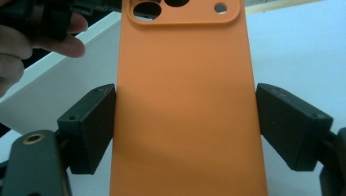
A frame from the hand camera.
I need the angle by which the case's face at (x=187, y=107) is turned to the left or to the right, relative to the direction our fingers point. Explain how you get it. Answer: Normal (right, down, forward): [-0.05, -0.20, -0.98]
Fingers: [-0.01, -0.31, 0.95]
Result: To the left by 4°
